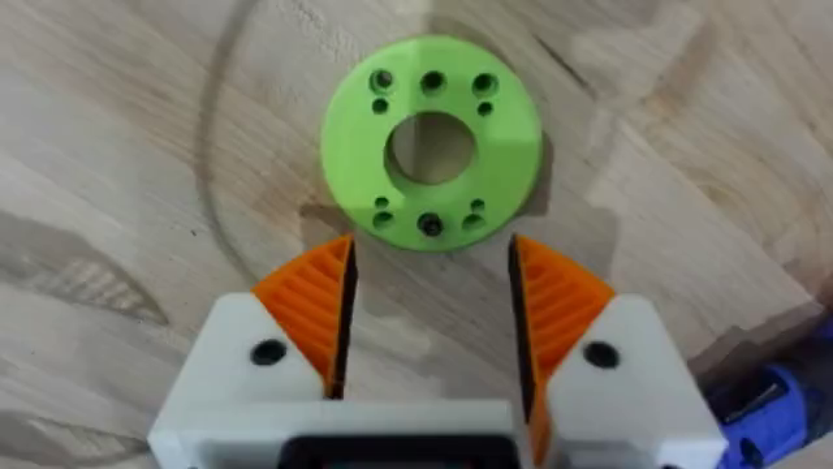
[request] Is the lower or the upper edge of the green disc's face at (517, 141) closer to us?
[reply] the upper edge
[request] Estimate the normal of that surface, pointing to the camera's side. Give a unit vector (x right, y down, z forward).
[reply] (-0.02, 0.46, -0.89)
